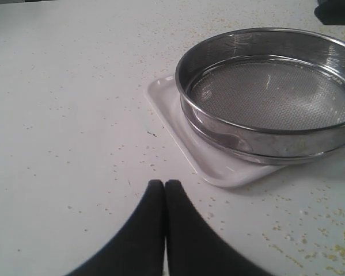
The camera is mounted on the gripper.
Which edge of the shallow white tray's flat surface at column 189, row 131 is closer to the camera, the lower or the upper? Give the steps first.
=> Normal (right, down, forward): (-0.03, -0.69, -0.73)
Result: Lower.
